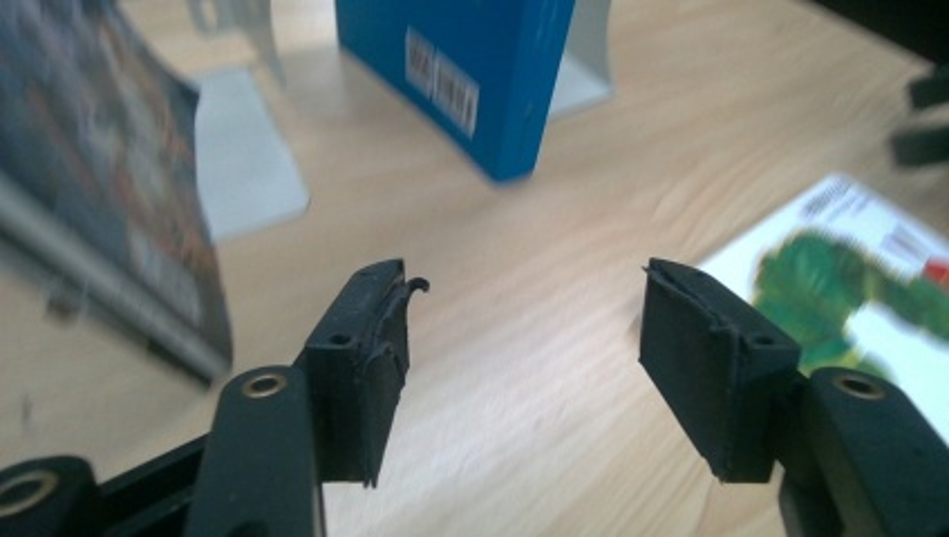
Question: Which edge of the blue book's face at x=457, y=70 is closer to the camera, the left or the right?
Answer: the right edge

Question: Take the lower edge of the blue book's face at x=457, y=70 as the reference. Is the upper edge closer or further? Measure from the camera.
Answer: closer

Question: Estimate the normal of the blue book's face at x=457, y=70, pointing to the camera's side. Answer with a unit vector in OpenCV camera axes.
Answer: (-0.77, 0.48, -0.42)

